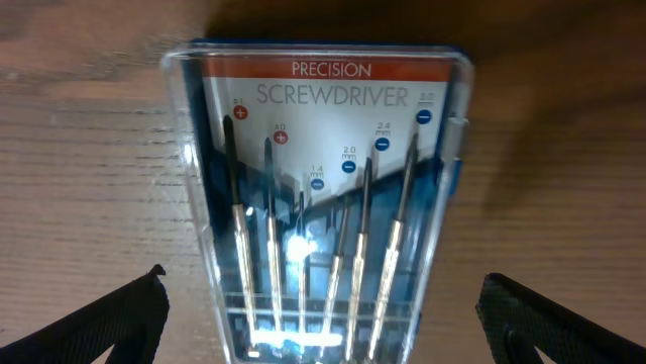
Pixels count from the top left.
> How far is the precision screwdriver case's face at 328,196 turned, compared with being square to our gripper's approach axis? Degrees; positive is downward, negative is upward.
2
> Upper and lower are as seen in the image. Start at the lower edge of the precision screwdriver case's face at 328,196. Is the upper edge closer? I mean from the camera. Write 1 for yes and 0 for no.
1
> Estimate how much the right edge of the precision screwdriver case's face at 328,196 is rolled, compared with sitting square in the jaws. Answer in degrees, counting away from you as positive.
-3
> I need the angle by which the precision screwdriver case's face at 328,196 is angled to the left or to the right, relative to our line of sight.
left by 2°
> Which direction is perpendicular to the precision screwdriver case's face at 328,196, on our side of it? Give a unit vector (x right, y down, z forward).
(-0.05, 0.45, -0.89)
